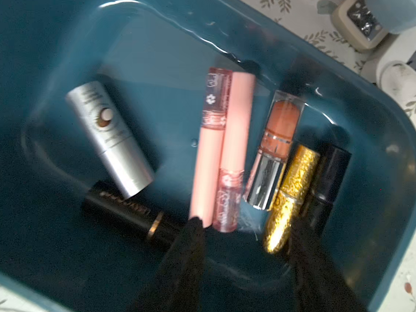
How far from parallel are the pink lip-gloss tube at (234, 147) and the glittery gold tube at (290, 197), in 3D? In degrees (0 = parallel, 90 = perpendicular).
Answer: 16 deg
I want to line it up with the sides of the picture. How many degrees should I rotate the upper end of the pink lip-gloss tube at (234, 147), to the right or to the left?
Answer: turn it to the left by 8 deg
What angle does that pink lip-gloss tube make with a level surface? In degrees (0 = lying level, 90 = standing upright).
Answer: 1 deg
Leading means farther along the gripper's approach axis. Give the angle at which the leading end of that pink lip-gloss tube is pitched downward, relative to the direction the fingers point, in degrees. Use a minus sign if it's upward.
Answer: -63
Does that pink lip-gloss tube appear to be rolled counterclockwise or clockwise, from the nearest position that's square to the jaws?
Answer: clockwise
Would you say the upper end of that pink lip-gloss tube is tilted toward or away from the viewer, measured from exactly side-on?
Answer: toward the viewer
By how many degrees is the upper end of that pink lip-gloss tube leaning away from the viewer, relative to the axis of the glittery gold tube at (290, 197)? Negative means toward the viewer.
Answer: 0
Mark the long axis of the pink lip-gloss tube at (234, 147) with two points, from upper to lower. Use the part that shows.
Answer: (245, 72) and (223, 232)
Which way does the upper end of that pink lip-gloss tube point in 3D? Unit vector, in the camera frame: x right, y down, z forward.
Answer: x=0.12, y=-0.96, z=-0.25
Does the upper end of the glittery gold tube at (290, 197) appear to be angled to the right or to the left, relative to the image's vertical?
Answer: to the right
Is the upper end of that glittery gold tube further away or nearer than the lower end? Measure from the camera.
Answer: nearer
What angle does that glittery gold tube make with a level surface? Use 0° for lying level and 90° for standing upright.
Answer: 2 deg
